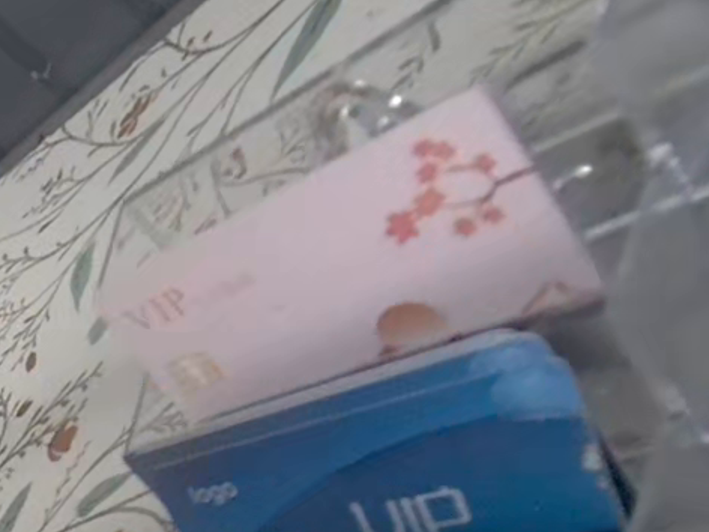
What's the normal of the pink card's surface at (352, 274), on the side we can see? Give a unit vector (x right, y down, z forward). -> [-0.35, 0.64, -0.68]
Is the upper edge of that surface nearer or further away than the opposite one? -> nearer
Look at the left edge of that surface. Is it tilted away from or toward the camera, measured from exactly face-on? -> away from the camera
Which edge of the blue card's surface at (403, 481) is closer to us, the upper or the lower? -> the upper edge
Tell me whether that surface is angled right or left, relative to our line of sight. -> left
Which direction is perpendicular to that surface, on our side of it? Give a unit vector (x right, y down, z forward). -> [-0.46, 0.48, -0.75]
